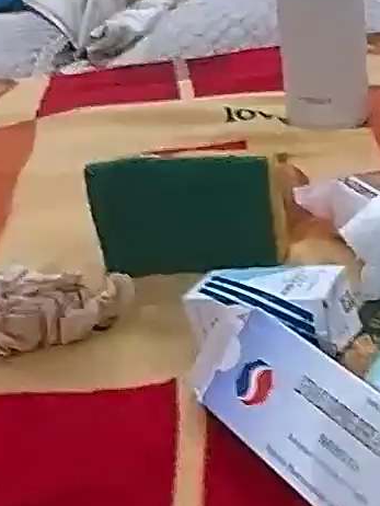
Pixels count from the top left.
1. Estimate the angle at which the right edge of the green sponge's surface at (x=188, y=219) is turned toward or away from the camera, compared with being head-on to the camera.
toward the camera by 13°
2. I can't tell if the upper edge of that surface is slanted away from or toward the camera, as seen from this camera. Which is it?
toward the camera
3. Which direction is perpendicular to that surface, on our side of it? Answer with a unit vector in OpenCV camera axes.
(-0.21, 0.49, -0.85)
